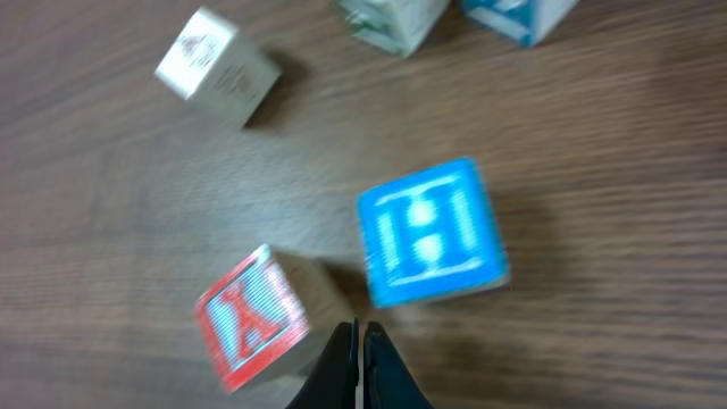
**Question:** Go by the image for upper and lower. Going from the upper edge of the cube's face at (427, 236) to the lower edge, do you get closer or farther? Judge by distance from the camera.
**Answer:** closer

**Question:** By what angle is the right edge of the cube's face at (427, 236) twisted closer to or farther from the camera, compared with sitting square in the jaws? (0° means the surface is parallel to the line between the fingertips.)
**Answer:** 22 deg closer

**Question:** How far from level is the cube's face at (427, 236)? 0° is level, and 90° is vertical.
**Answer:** 1 deg

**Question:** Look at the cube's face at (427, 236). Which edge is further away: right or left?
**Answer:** left

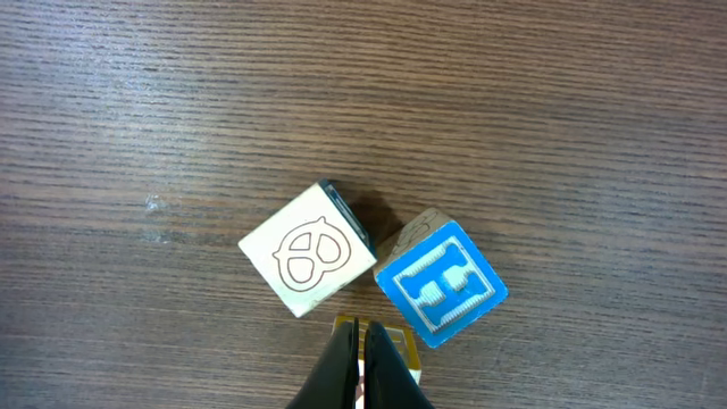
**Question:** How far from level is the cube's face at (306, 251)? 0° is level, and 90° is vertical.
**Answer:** 1 deg

